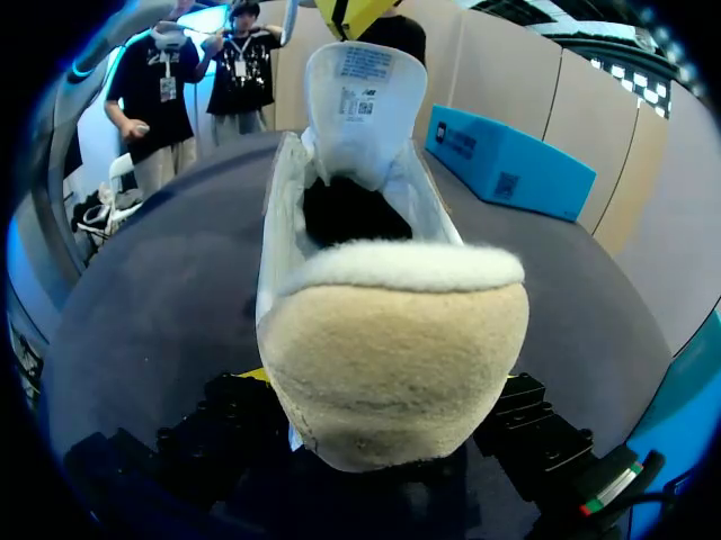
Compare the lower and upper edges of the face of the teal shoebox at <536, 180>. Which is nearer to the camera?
Upper
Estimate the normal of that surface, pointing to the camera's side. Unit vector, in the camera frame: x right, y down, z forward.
x=0.06, y=0.68, z=-0.73
